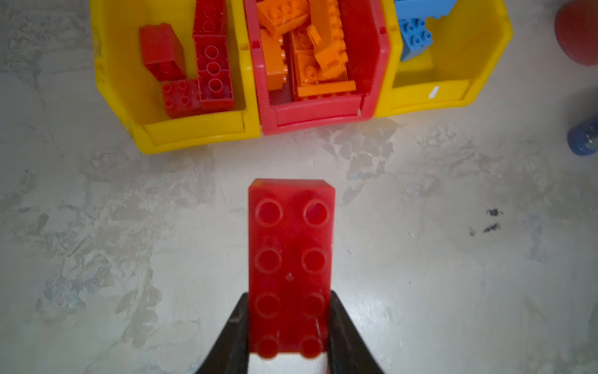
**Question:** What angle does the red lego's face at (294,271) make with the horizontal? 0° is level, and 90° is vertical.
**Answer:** 10°.

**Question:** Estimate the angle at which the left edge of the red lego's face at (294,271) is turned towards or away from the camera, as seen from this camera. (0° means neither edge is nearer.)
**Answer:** 5° towards.

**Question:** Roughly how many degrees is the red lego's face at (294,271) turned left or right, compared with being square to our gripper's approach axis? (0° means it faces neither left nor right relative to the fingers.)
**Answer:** 2° right.

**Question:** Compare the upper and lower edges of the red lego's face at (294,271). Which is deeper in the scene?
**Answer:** Lower.

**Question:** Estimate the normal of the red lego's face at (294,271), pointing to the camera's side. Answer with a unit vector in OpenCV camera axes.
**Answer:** x=0.10, y=0.11, z=-0.99

